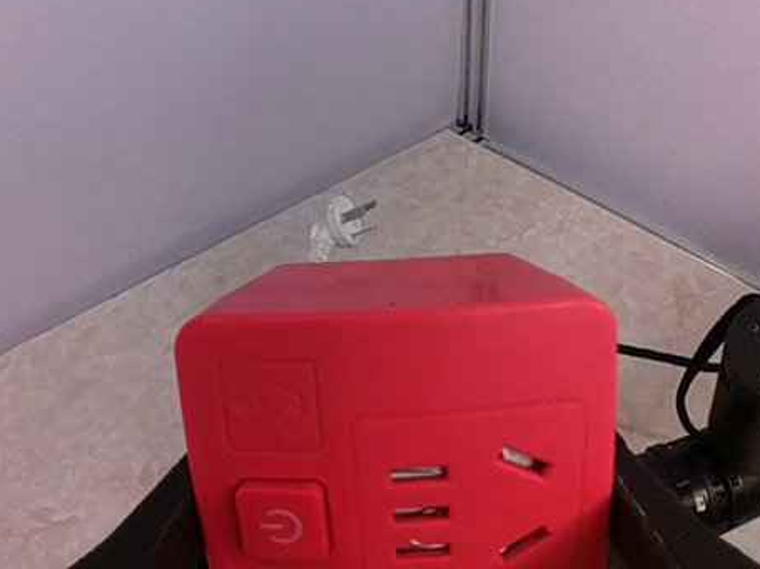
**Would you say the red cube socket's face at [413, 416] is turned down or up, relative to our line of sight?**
Down

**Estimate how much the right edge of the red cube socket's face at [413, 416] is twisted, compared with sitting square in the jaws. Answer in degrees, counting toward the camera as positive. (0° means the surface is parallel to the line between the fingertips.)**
-2

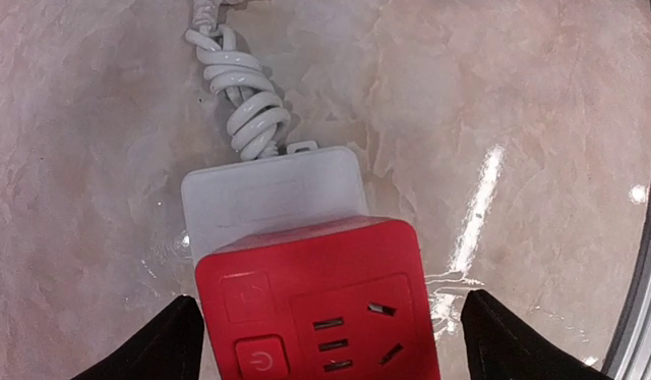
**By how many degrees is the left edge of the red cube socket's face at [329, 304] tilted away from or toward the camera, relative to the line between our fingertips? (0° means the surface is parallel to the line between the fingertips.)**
Toward by 5°

